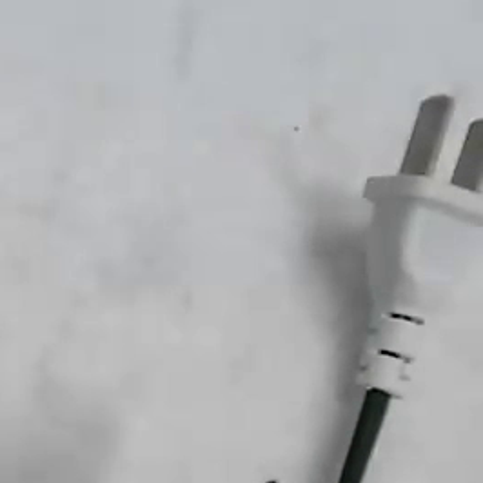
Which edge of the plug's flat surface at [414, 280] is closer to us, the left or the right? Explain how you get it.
Normal (right, down, forward): (0.17, -0.37, -0.91)
Result: left
